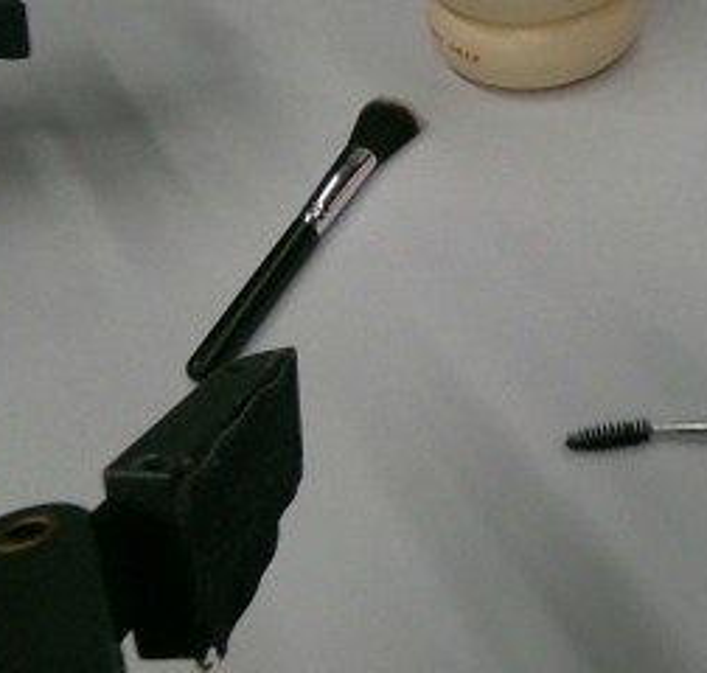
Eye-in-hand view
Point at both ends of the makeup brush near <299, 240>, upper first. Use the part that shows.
<400, 103> and <197, 380>
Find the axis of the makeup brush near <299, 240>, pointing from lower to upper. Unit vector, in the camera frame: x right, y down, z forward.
[0.49, -0.80, 0.34]
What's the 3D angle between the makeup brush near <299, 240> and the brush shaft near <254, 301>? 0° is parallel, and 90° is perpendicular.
3 deg
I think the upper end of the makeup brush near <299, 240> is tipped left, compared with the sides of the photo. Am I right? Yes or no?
No
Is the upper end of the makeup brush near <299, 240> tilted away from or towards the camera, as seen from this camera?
Away
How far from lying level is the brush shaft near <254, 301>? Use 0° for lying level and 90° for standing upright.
2 deg
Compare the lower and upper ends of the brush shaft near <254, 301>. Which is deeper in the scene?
Upper
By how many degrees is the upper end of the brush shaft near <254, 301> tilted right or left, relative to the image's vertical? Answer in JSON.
{"direction": "right", "degrees": 37}
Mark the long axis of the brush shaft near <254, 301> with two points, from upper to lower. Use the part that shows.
<309, 227> and <196, 378>
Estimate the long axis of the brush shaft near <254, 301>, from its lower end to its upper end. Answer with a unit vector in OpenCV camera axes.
[0.52, -0.80, 0.29]
